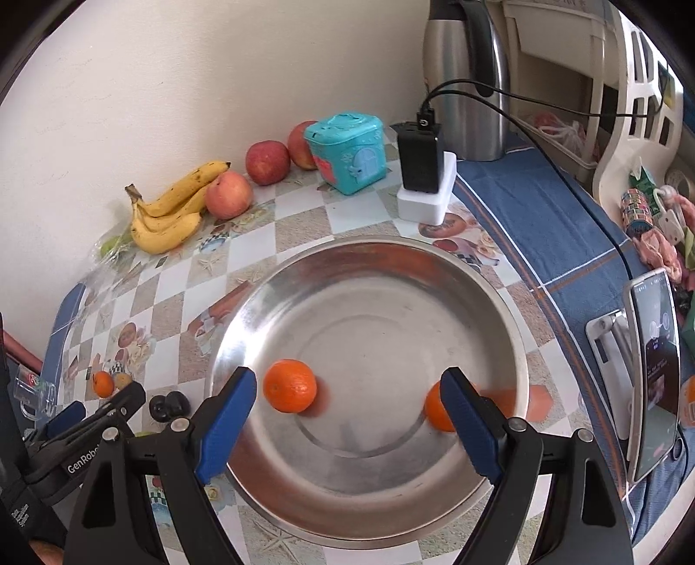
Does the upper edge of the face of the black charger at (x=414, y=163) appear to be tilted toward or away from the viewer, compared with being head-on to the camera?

Toward

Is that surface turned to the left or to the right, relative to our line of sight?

Left

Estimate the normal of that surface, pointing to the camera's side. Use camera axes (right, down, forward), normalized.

[-0.37, 0.81, -0.46]

